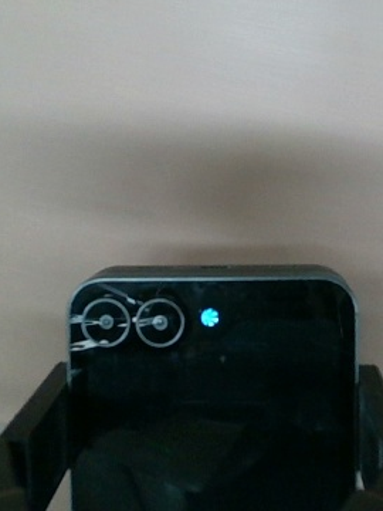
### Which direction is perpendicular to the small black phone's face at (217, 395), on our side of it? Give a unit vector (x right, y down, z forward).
x=-0.09, y=0.14, z=-0.99

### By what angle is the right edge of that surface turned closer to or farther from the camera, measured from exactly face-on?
Closer by 2 degrees

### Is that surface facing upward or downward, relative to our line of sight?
Down

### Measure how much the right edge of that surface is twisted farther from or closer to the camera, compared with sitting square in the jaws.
Farther by 1 degree

